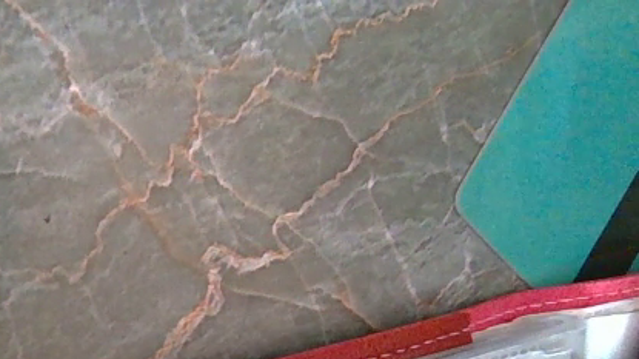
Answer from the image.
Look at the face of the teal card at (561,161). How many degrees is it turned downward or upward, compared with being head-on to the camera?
2° up.
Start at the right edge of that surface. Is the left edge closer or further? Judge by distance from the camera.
Closer.
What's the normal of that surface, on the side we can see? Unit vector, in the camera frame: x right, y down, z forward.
(0.60, -0.05, -0.80)
